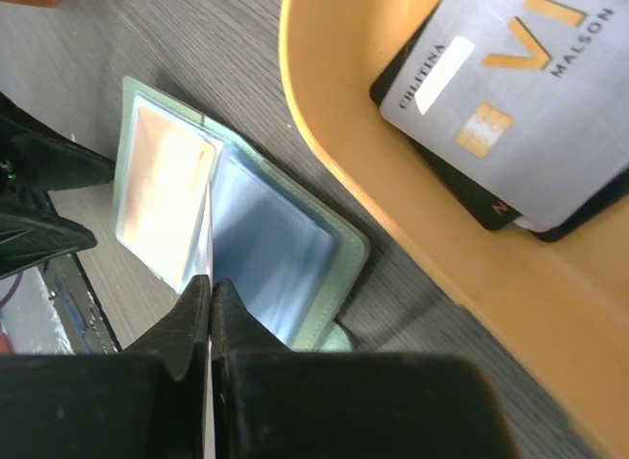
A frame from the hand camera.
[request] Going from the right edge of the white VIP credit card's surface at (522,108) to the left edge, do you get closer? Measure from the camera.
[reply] no
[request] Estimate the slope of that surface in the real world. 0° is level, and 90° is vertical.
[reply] 3°
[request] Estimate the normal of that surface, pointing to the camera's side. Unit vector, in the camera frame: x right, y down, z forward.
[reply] [-0.63, 0.21, -0.75]
